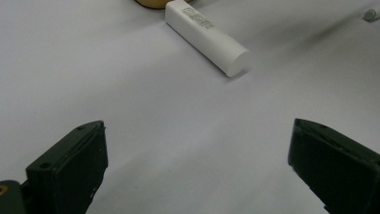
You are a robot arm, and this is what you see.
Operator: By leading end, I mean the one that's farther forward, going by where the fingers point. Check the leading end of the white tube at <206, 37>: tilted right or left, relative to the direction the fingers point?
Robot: left
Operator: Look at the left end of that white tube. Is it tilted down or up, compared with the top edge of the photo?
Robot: up
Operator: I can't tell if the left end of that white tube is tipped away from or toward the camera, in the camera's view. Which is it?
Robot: away
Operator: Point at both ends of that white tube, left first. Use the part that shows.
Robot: <166, 5> and <244, 67>
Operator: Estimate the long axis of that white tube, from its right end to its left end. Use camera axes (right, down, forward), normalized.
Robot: (-0.62, -0.67, 0.40)
